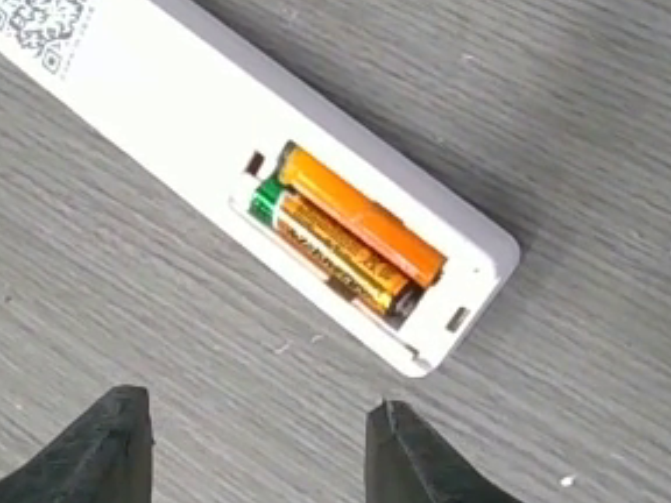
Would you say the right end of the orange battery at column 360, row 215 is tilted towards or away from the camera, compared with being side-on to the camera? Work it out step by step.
Ends: right column 440, row 275; left column 281, row 156
Axis, left to right (right, down, forward): [0.77, 0.59, -0.25]
Result: towards the camera
